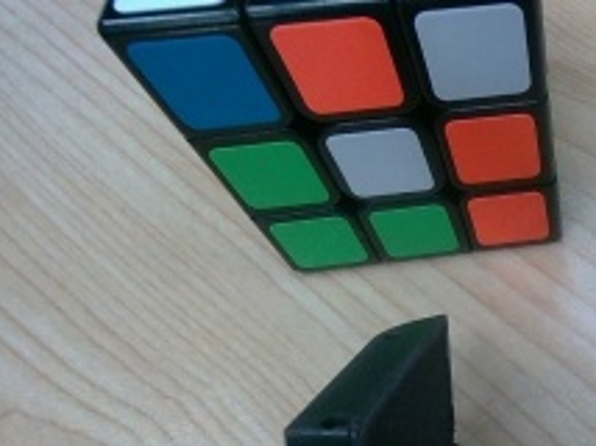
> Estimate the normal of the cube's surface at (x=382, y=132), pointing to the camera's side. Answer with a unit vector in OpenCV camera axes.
[-0.13, 0.78, -0.61]
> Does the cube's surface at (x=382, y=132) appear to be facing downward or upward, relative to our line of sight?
down
